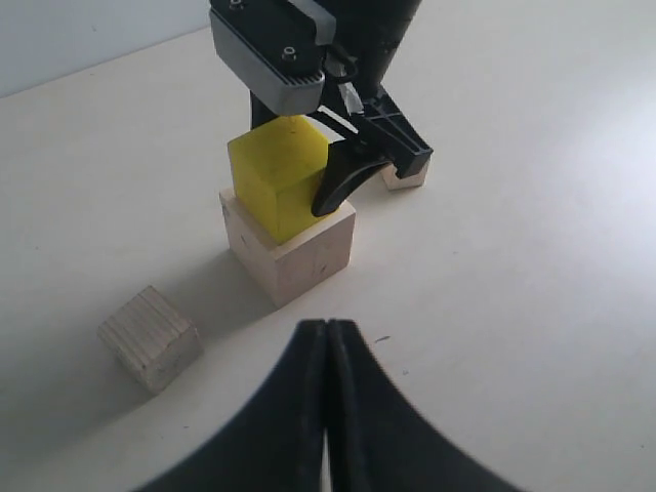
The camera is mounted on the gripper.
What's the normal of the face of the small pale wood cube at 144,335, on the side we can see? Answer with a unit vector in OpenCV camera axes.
[0.04, -0.57, -0.82]
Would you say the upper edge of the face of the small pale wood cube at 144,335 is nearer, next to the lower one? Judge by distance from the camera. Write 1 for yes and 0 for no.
0
